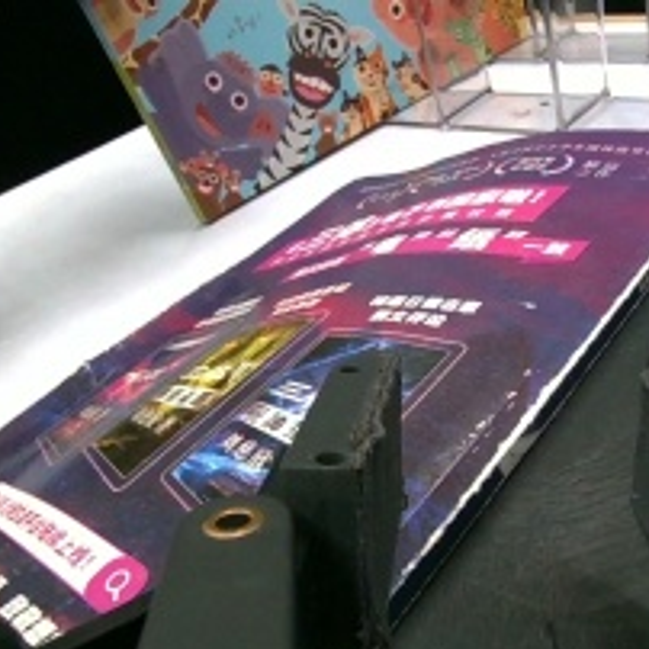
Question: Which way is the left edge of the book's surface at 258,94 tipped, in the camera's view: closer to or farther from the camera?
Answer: closer

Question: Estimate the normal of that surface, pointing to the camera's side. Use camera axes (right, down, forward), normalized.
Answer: x=0.52, y=0.21, z=-0.83

